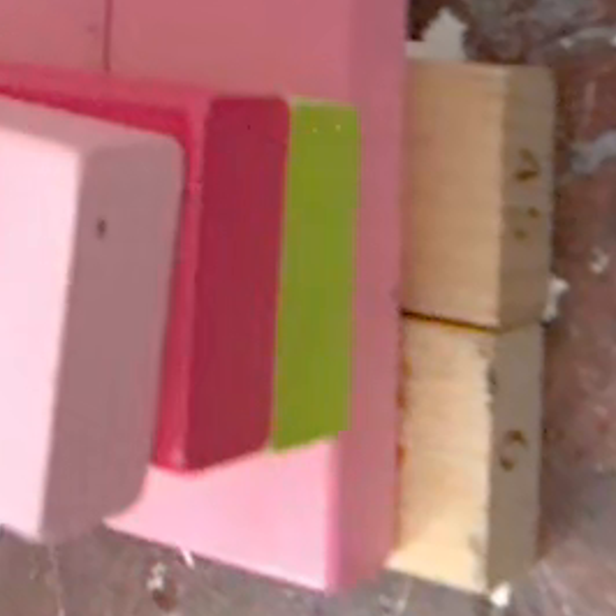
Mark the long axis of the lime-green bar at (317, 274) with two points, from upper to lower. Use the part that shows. (323, 101) and (310, 453)
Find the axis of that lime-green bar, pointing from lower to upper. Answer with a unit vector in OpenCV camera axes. [0.07, -0.98, -0.17]
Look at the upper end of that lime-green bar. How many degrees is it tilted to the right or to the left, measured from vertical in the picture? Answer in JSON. {"direction": "right", "degrees": 2}
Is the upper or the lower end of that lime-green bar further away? Lower
